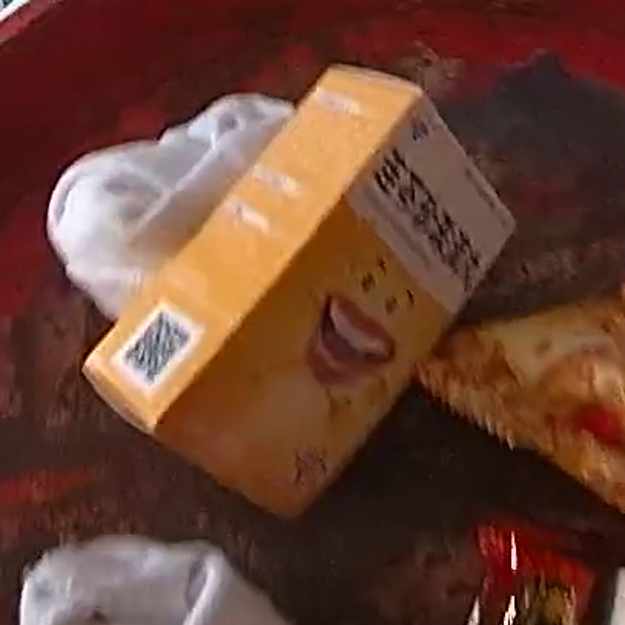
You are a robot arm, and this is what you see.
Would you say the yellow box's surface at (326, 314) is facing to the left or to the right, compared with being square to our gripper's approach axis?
Right.
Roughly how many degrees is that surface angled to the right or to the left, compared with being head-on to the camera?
38 degrees right.
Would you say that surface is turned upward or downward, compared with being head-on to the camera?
Down.
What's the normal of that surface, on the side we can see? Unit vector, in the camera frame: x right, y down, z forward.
(0.56, 0.37, -0.75)
